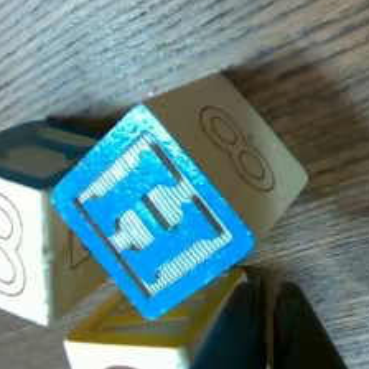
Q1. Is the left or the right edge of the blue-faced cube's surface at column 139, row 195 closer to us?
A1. Right.

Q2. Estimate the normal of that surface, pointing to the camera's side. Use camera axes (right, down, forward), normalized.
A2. x=-0.49, y=0.34, z=-0.80

